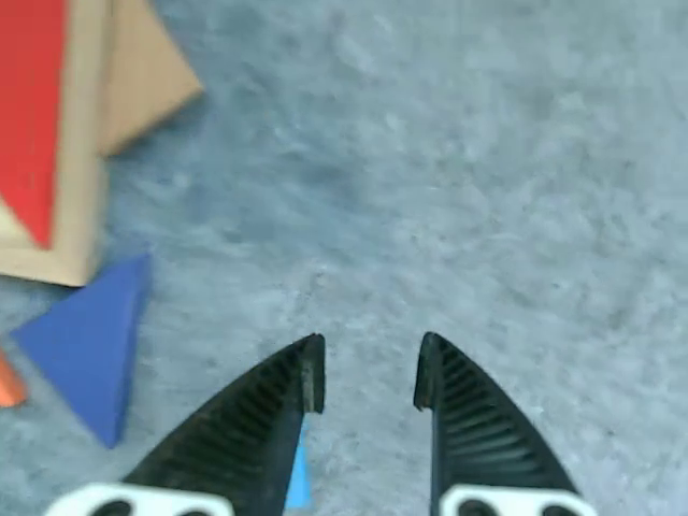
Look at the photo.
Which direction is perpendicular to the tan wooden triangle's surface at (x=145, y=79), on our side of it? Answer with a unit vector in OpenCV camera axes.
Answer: x=-0.01, y=0.22, z=-0.98
